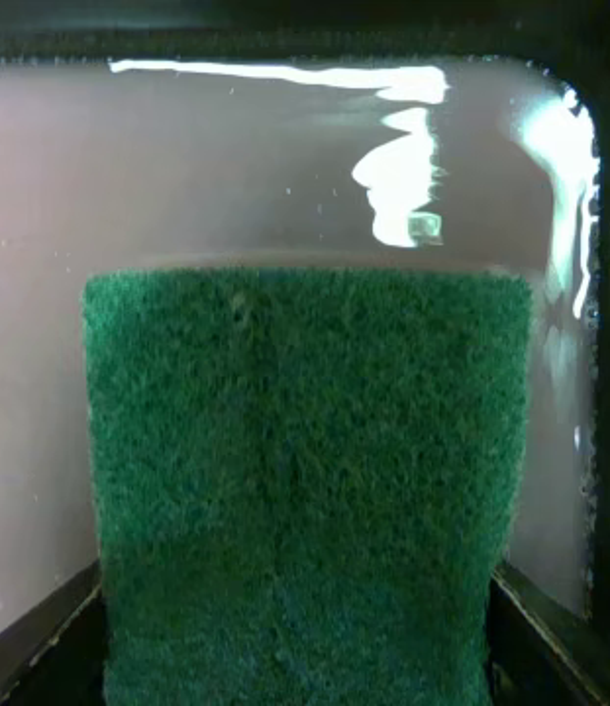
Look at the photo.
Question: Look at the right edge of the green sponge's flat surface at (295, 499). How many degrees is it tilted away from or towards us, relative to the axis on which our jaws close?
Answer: towards us by 1°

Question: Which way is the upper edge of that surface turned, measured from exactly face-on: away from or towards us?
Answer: towards us

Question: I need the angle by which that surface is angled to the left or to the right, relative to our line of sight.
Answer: to the left by 2°

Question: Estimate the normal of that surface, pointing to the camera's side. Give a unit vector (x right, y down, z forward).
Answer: x=-0.01, y=0.08, z=-1.00

